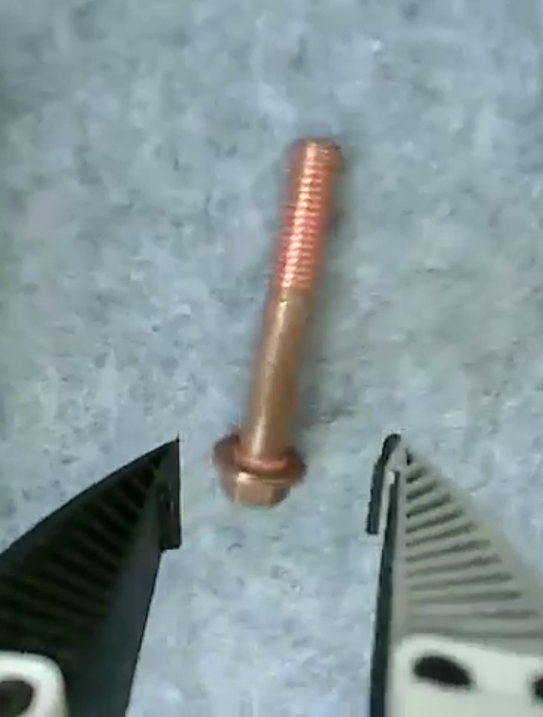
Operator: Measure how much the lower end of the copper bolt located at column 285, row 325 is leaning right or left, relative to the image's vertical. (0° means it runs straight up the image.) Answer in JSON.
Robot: {"direction": "left", "degrees": 11}
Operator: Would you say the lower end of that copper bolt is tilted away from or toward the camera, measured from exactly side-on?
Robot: Away.
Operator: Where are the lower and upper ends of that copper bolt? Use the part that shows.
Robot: column 251, row 505 and column 321, row 139
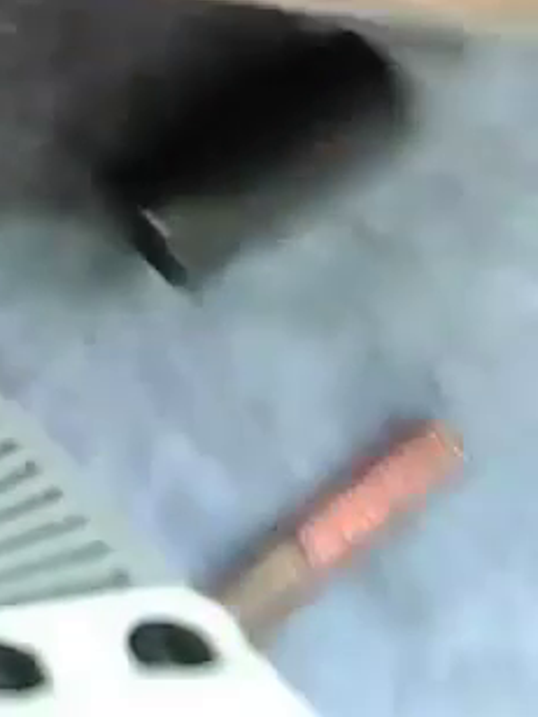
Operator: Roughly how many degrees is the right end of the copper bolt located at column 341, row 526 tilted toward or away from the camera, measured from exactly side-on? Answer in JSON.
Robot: {"direction": "away", "degrees": 3}
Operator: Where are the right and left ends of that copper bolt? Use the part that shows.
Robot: column 452, row 431 and column 232, row 617
